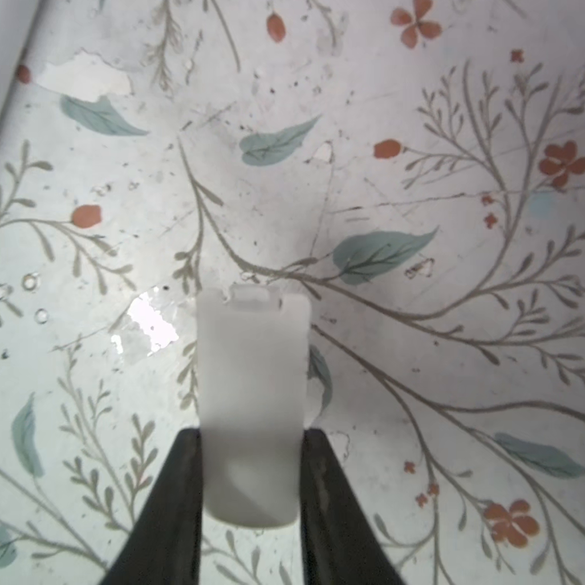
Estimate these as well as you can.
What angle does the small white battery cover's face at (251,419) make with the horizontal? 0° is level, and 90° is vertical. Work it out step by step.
Normal (right, down, forward): [0.13, 0.36, -0.92]
Up: [-0.02, 0.19, -0.98]
Result: 13 degrees
